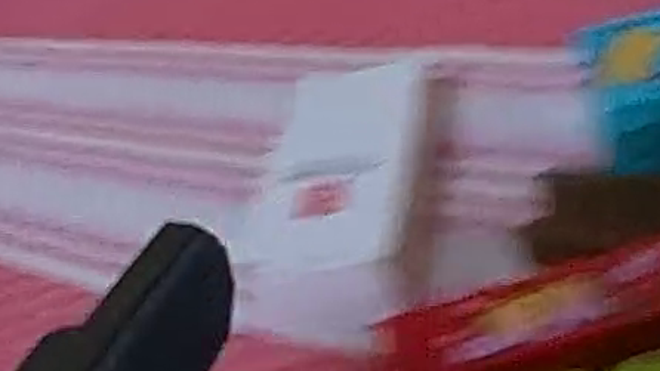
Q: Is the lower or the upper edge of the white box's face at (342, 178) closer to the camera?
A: lower
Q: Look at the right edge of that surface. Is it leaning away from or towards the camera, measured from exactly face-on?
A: towards
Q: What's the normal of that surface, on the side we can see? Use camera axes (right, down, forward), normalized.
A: x=-0.32, y=-0.70, z=-0.63
